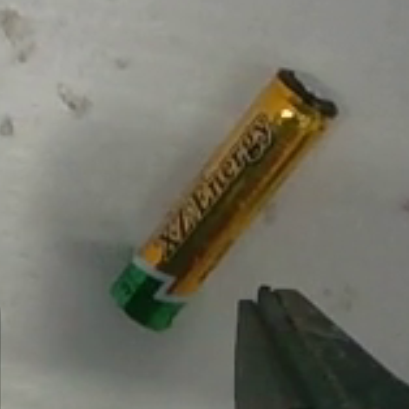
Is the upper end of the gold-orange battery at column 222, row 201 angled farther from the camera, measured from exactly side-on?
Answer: No
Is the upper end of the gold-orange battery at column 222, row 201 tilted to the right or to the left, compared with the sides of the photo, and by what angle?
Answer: To the right by 39°
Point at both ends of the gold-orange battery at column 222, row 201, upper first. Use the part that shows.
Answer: column 315, row 84 and column 129, row 317
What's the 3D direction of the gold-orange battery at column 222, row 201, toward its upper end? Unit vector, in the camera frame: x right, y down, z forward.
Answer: x=0.60, y=-0.75, z=-0.27
